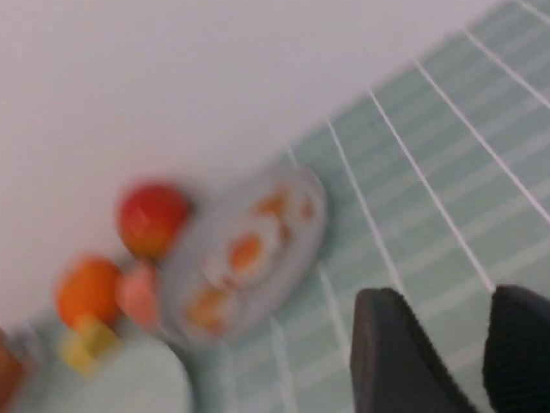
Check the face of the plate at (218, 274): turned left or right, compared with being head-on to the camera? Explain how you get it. Normal (right, down, forward): (-0.57, -0.63, -0.53)
Result: left
